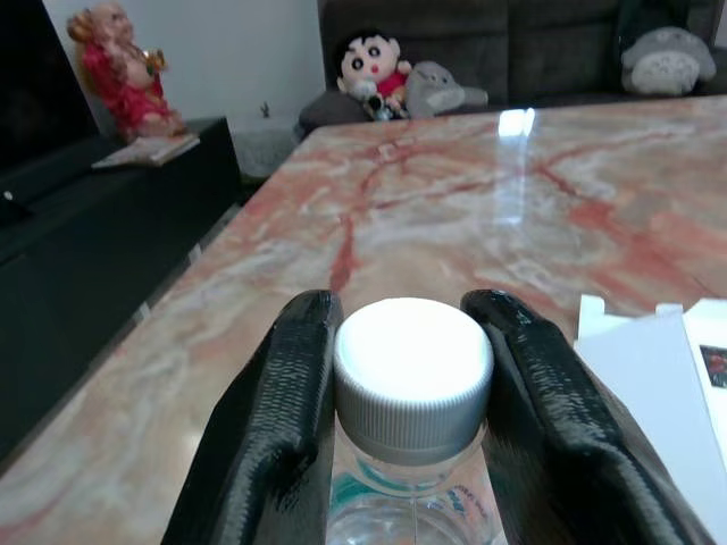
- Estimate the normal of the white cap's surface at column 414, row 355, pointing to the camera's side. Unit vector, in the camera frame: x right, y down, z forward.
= (-0.07, -0.85, -0.53)
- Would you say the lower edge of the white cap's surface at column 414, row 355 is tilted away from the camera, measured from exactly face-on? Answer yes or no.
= no
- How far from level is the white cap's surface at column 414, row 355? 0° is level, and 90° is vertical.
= 3 degrees
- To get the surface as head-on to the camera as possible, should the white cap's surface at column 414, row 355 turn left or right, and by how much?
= 0 degrees
